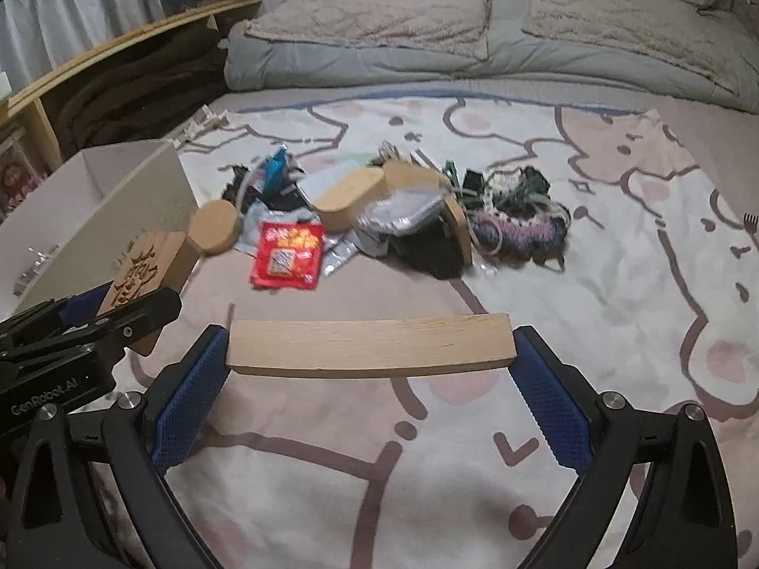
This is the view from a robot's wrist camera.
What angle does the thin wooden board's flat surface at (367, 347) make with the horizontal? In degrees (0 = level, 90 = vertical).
15 degrees
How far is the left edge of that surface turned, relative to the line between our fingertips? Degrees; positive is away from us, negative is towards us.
1
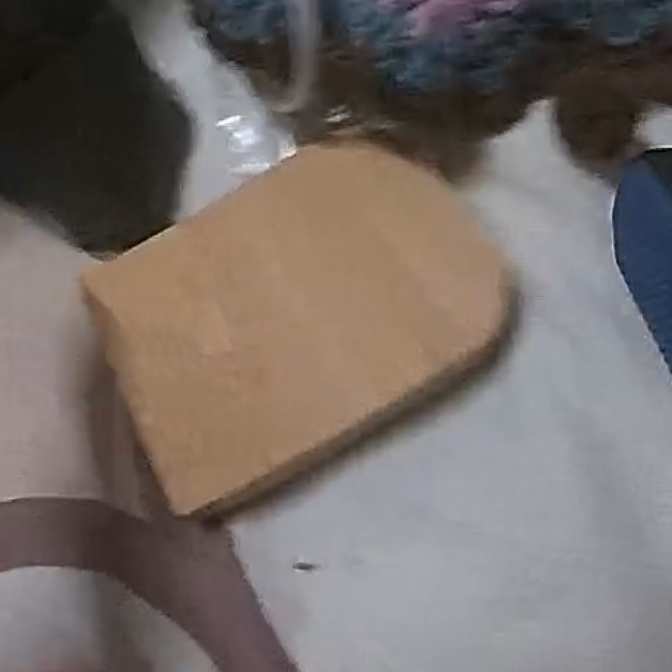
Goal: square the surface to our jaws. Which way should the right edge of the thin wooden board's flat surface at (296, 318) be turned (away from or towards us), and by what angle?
turn it away from us by 20 degrees
